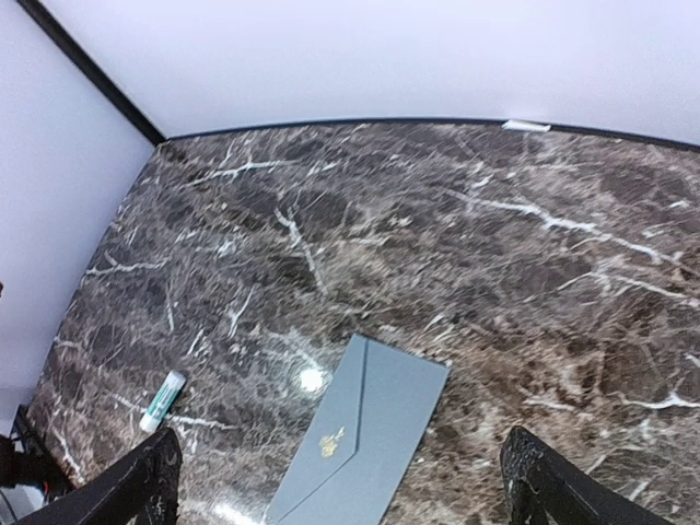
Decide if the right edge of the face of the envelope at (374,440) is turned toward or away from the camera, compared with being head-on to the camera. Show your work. Normal (right, down, forward): x=-0.34, y=-0.46, z=-0.82
Result: toward
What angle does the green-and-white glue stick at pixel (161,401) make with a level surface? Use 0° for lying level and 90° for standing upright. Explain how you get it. Ends: upper (179,373); lower (144,431)
Axis, lower to upper (right, down, forward): x=0.50, y=-0.82, z=0.28
Up: x=-0.34, y=-0.47, z=-0.82
Result: 1 degree
